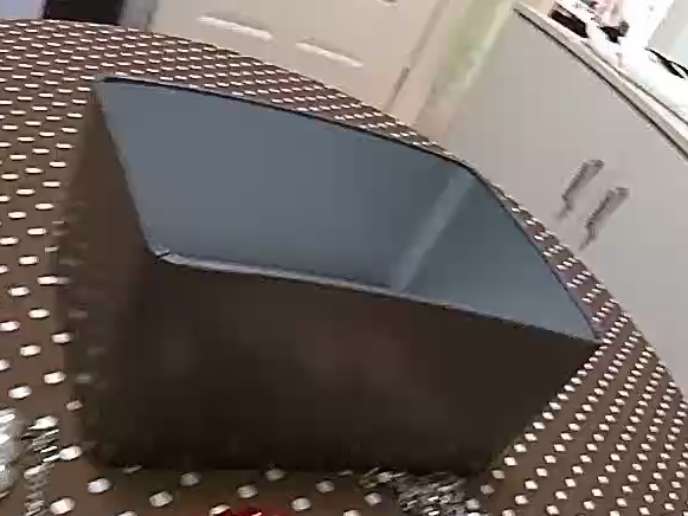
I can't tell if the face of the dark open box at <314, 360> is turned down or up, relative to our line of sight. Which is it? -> down
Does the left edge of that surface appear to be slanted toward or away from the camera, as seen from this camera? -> toward
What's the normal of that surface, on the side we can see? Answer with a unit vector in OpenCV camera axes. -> x=0.35, y=0.62, z=-0.70
